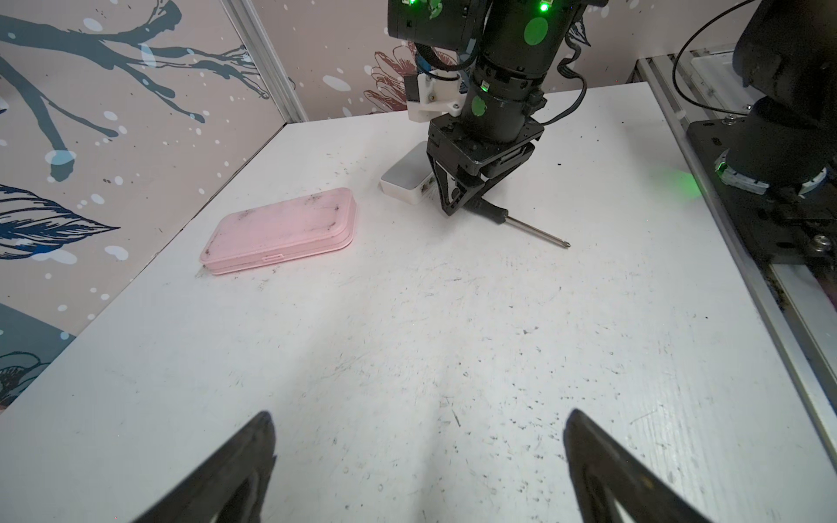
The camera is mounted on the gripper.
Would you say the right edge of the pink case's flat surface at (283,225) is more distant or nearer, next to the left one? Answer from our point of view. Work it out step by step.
Normal (right, down, forward): [-0.21, -0.63, -0.75]
Result: nearer
